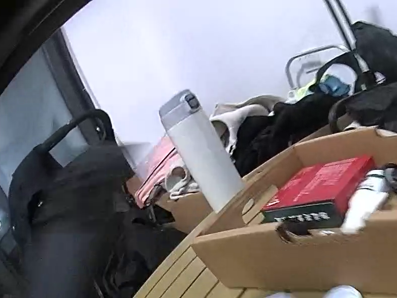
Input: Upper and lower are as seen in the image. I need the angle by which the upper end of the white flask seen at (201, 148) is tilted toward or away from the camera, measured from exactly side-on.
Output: Toward by 6 degrees.
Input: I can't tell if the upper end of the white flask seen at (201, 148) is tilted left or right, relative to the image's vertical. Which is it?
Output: Left.
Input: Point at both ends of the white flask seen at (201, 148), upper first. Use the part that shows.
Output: (172, 96) and (232, 202)
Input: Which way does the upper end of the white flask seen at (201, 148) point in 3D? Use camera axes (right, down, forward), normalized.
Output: [-0.52, -0.85, -0.09]
